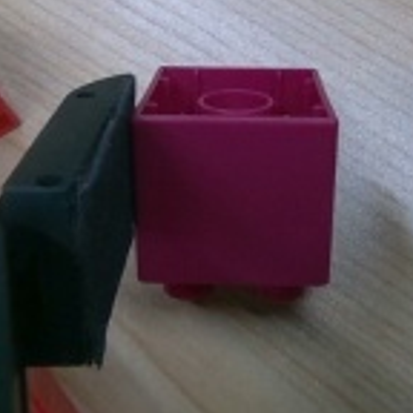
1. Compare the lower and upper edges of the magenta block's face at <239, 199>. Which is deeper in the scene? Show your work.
Normal (right, down, forward): (-0.18, 0.39, -0.90)
Result: Lower
